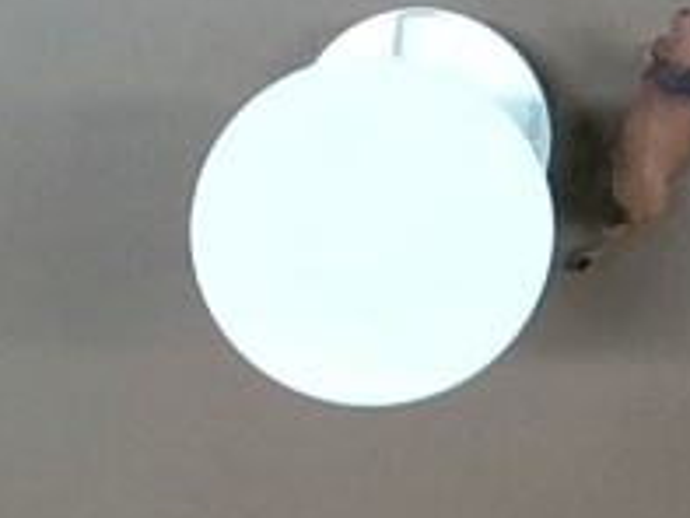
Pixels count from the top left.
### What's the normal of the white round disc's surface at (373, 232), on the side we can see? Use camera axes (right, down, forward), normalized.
(-0.08, -0.13, -0.99)

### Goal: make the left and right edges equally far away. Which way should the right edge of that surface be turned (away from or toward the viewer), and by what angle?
turn it 4° away from the viewer

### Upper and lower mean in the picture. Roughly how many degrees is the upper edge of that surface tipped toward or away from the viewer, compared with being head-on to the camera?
9° away

